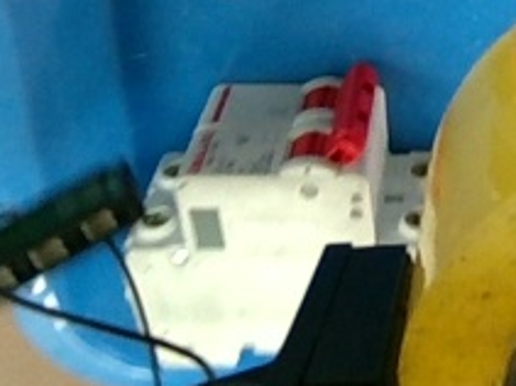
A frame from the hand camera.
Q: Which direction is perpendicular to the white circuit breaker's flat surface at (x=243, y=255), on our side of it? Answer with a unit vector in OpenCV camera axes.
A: (-0.23, 0.66, -0.72)
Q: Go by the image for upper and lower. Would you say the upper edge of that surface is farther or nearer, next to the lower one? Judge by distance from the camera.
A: nearer
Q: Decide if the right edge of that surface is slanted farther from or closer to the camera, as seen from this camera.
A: closer
